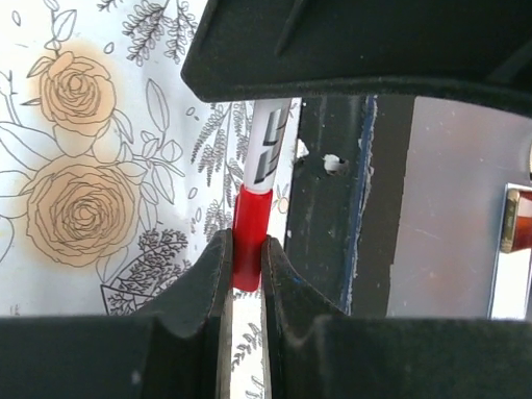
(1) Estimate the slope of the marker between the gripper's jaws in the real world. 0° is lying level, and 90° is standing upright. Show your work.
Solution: Ends: upper (x=272, y=96); lower (x=240, y=290)
Axis, lower to upper (right, down, forward): [0.15, -0.85, -0.51]
Up: [0.70, 0.11, -0.71]
Result: 22 deg.
